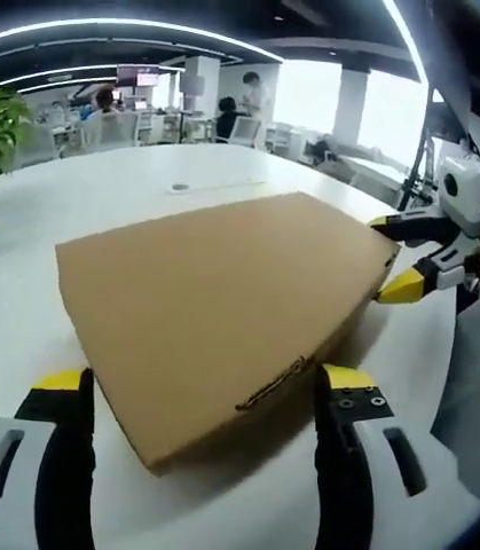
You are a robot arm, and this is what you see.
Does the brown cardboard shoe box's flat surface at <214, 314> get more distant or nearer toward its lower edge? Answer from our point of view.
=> nearer
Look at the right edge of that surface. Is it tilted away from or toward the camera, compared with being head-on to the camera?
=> away from the camera
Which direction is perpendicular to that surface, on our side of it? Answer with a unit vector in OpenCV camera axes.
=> (0.20, -0.75, -0.63)
